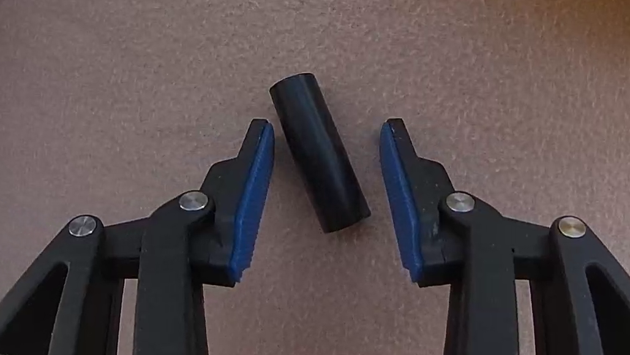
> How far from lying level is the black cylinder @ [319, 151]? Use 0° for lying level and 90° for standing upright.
1°
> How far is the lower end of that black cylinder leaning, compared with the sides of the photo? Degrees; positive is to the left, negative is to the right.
-22
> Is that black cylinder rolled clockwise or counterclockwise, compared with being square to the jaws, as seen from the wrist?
CCW
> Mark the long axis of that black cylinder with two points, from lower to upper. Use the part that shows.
[349, 225] and [289, 76]
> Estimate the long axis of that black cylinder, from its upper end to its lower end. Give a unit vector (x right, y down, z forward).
[0.36, 0.93, 0.01]
